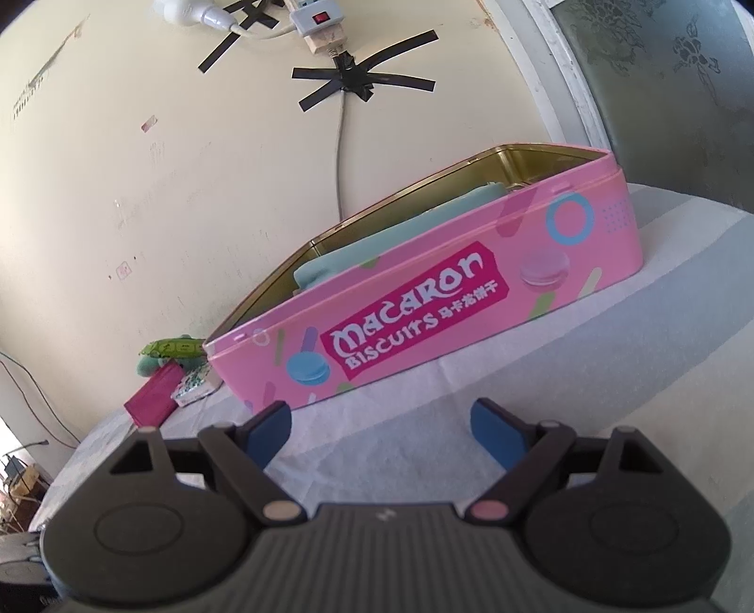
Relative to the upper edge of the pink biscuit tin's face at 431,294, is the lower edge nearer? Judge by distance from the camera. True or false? false
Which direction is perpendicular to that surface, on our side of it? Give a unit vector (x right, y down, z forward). (-0.11, 0.44, -0.89)
